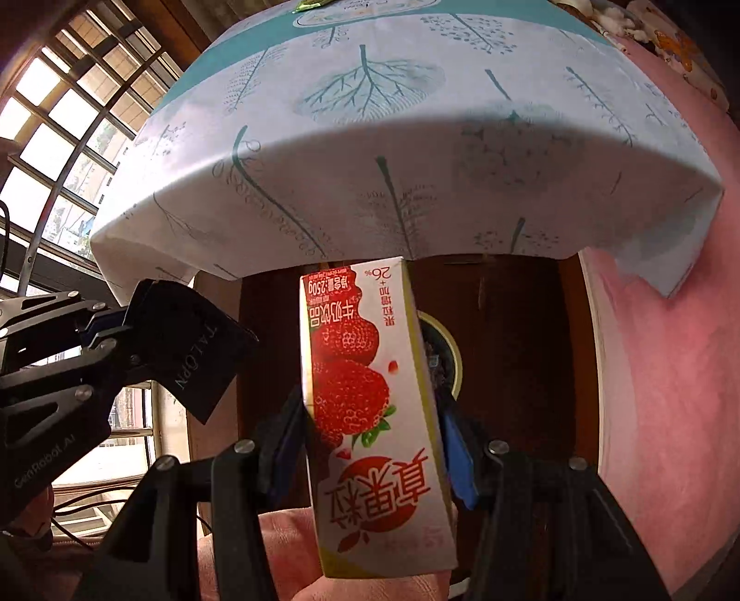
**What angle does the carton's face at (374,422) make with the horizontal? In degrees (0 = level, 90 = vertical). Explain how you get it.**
Normal (right, down, forward): [-0.14, -0.48, -0.86]
Up: [-0.21, -0.27, -0.94]
Result: 14°

